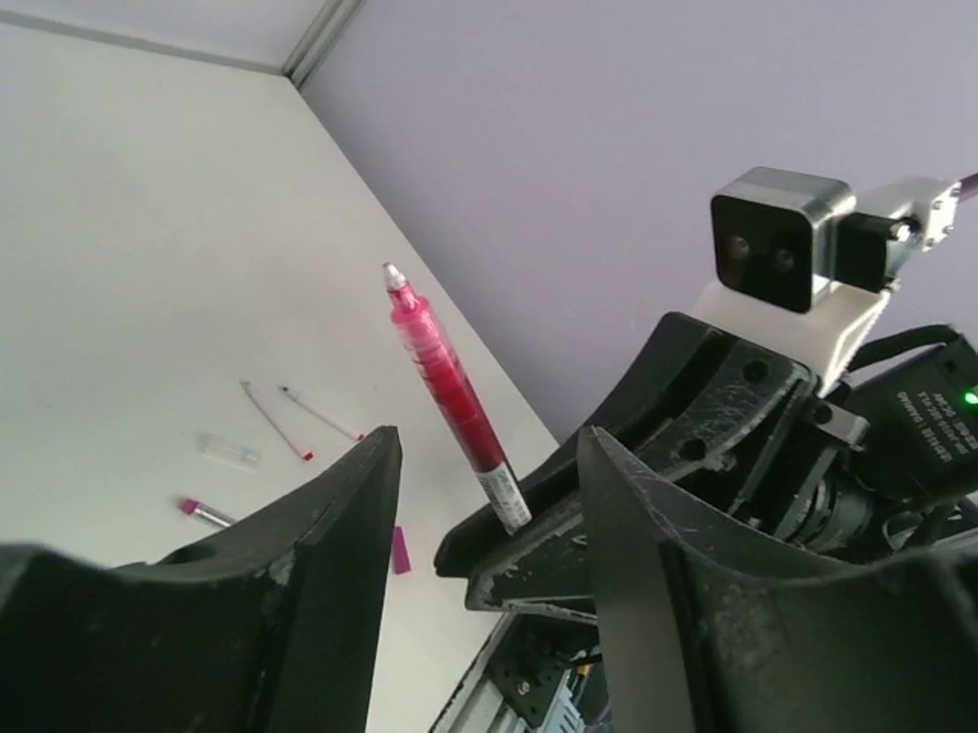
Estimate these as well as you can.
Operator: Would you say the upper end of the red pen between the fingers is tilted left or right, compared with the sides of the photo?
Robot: left
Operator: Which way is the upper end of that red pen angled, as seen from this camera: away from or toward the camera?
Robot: toward
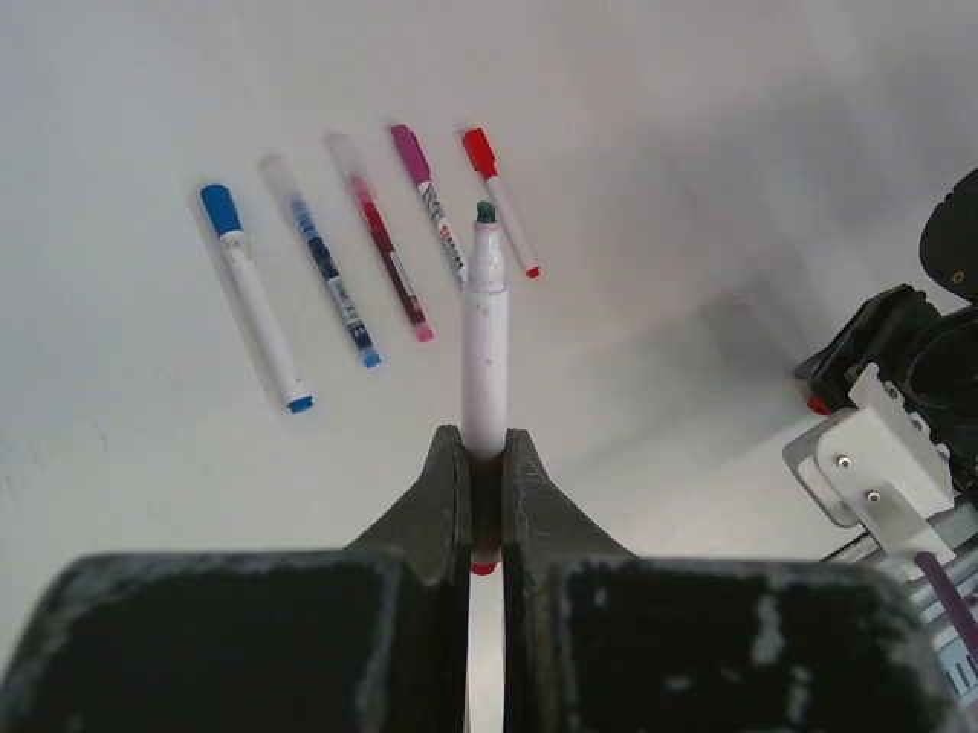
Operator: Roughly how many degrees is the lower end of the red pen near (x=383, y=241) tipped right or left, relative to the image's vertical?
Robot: right by 24°
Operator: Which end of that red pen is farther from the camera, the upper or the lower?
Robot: upper
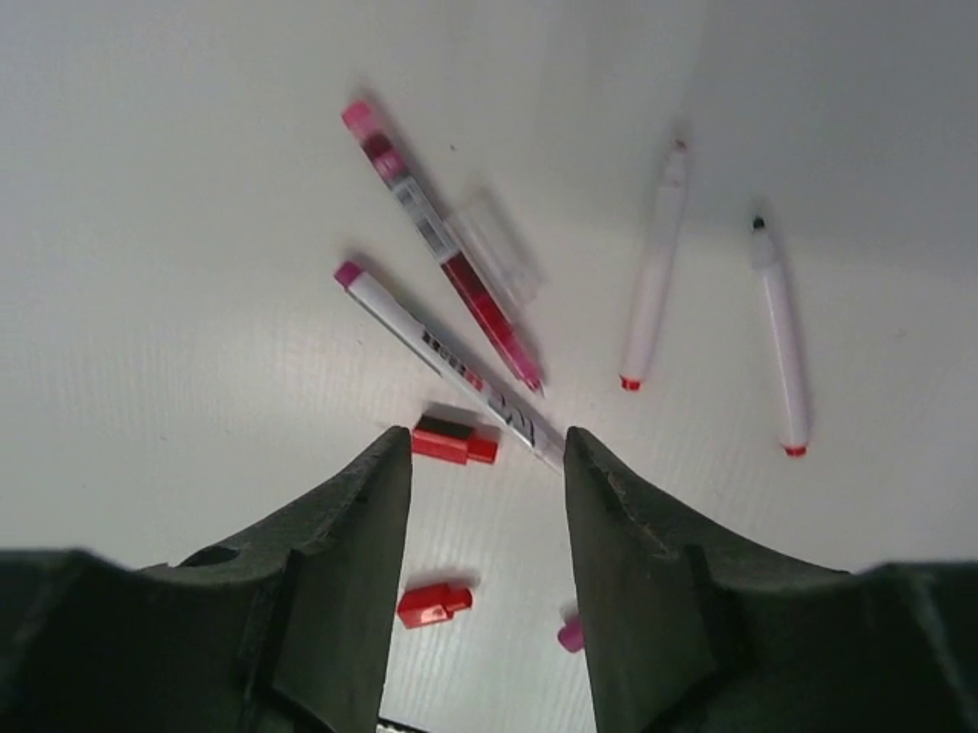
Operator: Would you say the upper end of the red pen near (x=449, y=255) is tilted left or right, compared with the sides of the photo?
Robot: left
